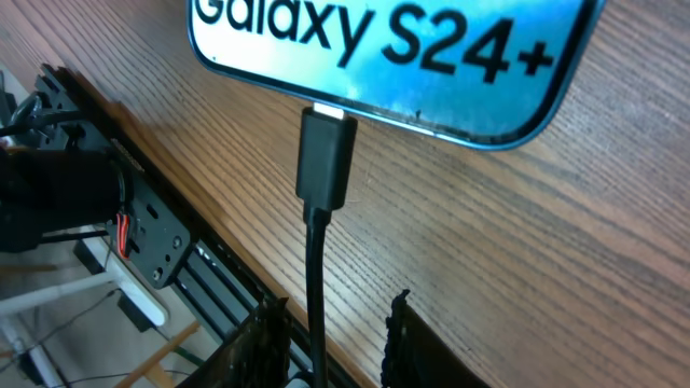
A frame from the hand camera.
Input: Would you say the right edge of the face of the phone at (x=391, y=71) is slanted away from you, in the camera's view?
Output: No
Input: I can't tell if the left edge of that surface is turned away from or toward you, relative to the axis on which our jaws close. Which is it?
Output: Away
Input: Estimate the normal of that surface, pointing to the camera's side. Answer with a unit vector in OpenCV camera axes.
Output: (-0.50, 0.29, -0.81)
